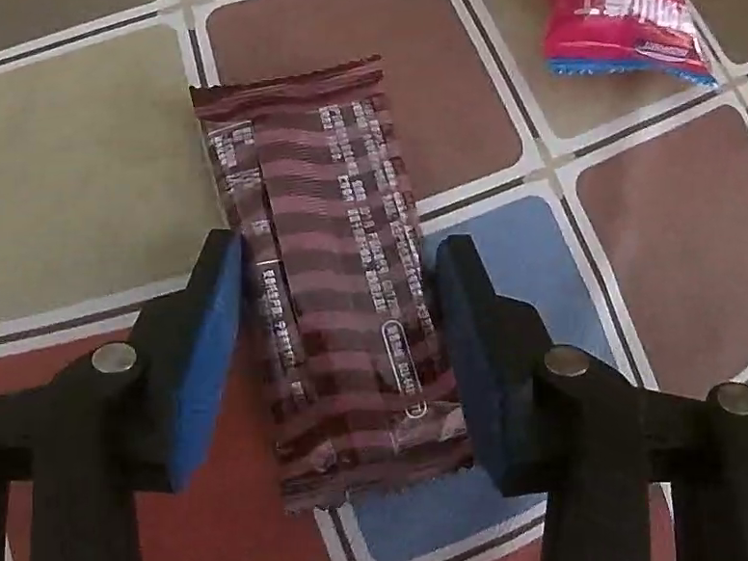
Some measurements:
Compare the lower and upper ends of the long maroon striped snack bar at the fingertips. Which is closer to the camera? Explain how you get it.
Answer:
Ends: upper x=297, y=69; lower x=382, y=495
Axis, lower to upper (right, down, forward): [-0.21, -0.97, 0.15]
Result: Lower
